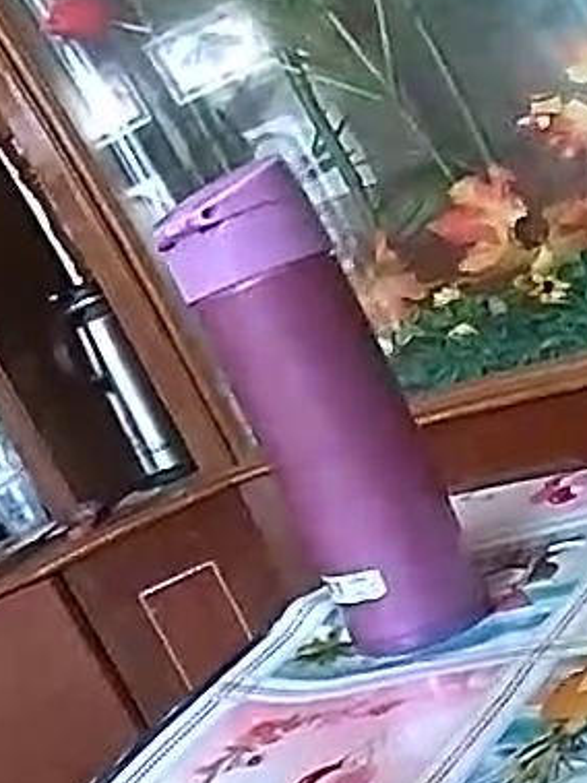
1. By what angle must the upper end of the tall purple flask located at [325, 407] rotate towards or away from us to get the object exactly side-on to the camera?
Turn it 6° away from us
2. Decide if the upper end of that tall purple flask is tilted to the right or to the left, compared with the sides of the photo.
Left
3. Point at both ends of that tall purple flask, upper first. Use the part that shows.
[207, 182] and [433, 642]
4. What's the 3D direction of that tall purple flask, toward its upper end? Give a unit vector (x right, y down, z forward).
x=-0.41, y=-0.91, z=-0.07
